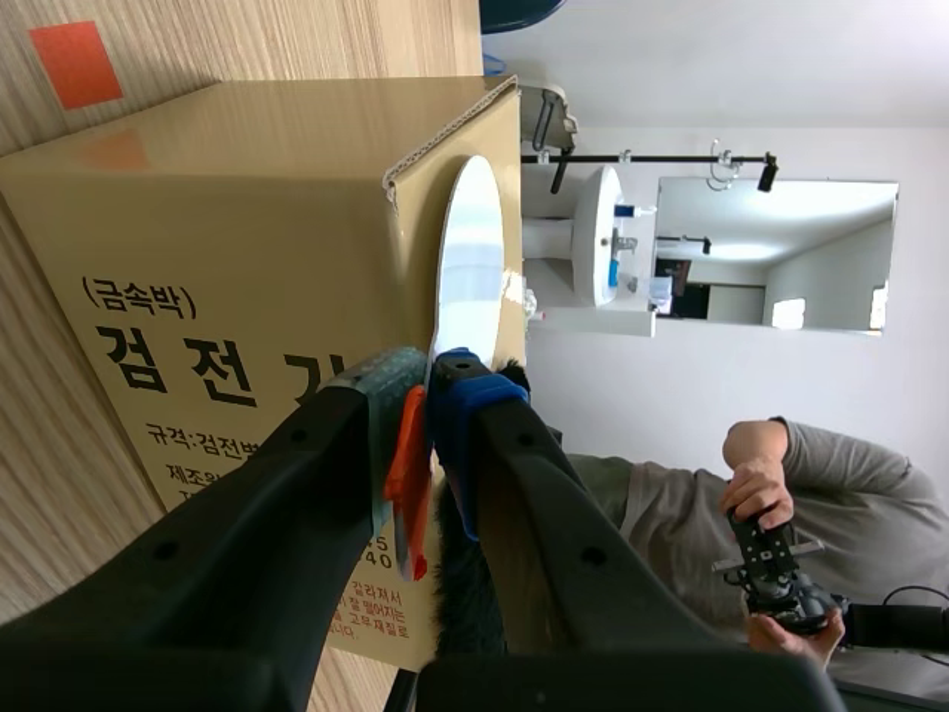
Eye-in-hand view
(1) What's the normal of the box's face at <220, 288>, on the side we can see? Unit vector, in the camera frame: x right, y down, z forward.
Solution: (-0.30, 0.56, -0.77)
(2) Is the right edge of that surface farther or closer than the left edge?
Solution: closer
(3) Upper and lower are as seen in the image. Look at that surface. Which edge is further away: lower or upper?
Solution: the lower edge
